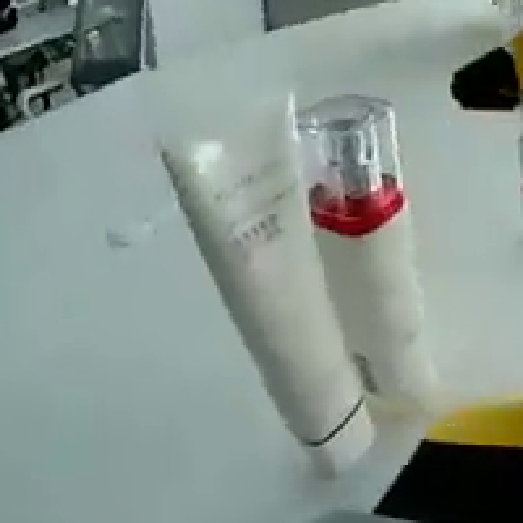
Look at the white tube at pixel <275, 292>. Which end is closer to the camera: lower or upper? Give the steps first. Ends: lower <351, 463>; upper <225, 113>
Axis, upper to lower (right, down, forward): (0.27, 0.83, 0.48)
Result: upper
